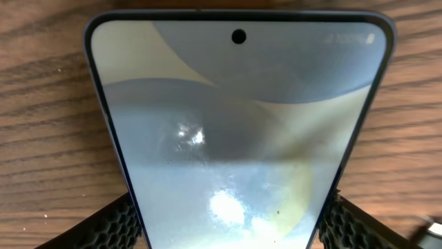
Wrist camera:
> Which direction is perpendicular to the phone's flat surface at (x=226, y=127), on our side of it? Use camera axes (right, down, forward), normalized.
x=0.00, y=0.47, z=-0.88
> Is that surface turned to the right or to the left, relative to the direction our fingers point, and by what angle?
0°
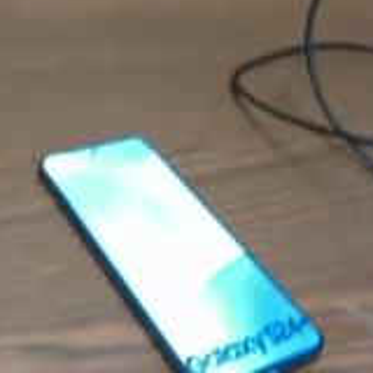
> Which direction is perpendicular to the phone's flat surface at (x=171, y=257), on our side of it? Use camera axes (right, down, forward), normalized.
x=0.22, y=-0.74, z=-0.63
